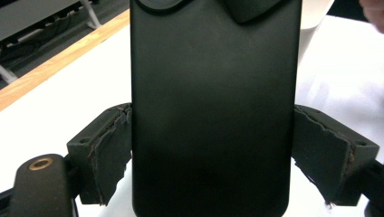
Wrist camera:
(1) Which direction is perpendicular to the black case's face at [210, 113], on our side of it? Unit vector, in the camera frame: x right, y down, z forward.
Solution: [-0.06, 0.04, -1.00]
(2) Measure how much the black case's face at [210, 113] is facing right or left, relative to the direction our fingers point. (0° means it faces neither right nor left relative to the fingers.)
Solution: 4 degrees left
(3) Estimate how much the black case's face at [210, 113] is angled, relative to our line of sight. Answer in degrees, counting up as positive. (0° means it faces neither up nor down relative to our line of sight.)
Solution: -4
